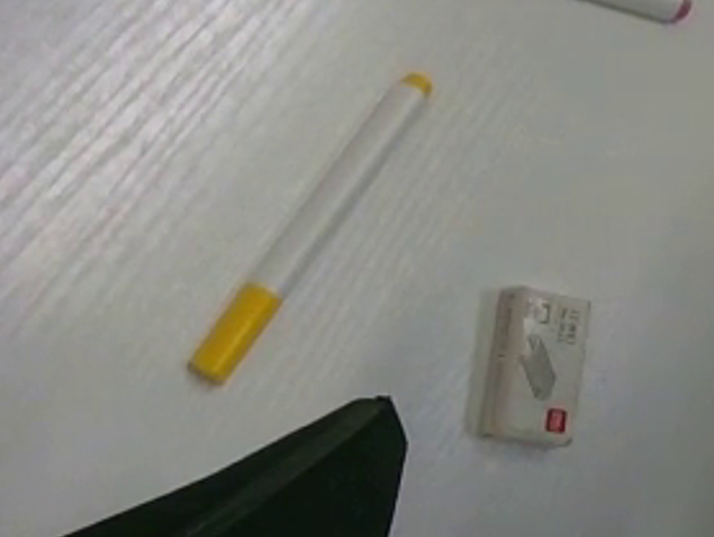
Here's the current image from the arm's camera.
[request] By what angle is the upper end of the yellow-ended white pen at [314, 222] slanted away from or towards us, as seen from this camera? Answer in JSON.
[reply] {"direction": "away", "degrees": 19}
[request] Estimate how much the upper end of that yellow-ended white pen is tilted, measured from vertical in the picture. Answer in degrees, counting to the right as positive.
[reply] 36
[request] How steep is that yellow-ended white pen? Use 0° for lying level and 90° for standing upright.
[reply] 3 degrees
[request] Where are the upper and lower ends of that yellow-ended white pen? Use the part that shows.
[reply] [421, 75] and [202, 377]
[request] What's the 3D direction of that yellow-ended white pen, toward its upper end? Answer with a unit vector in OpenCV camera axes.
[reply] x=0.52, y=-0.80, z=0.30
